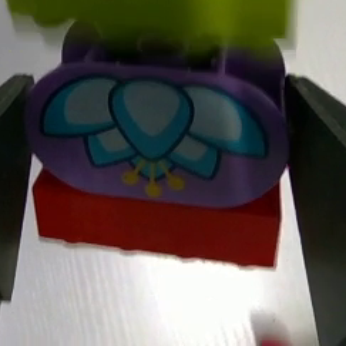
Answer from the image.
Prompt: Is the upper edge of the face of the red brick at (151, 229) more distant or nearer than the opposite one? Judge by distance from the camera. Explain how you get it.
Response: Normal (right, down, forward): (-0.12, 0.64, -0.76)
Result: Nearer

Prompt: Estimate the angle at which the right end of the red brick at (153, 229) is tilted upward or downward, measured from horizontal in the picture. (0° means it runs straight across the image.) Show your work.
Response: Ends: right (279, 244); left (28, 213)
Result: 7° down

